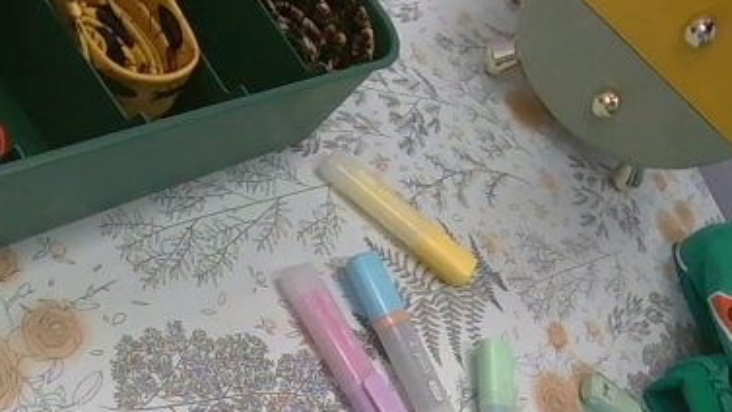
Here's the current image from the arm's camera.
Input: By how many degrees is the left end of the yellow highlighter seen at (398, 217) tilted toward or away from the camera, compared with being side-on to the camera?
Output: Toward the camera by 7°.
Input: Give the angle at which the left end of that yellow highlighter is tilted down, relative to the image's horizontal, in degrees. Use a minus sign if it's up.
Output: -40
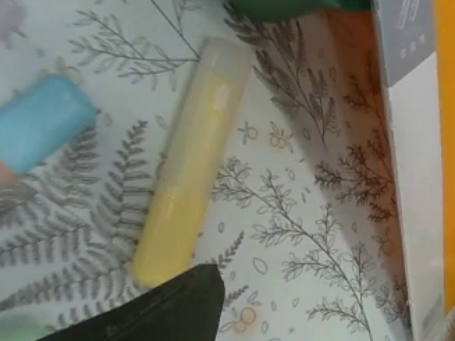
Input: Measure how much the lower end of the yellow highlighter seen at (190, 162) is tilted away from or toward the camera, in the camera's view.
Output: Toward the camera by 6°.
